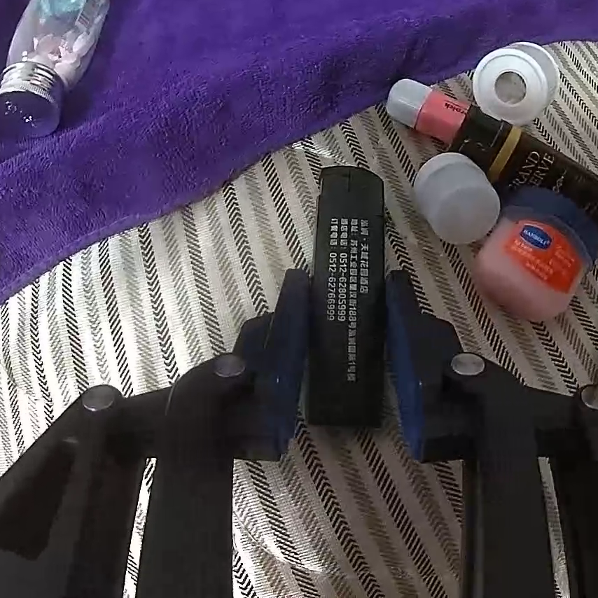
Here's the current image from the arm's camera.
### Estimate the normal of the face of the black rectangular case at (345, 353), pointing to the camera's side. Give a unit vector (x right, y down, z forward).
[-0.02, -0.13, -0.99]

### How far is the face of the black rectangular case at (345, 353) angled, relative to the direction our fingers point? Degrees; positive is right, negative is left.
5

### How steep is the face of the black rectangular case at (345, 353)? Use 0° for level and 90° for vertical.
9°.

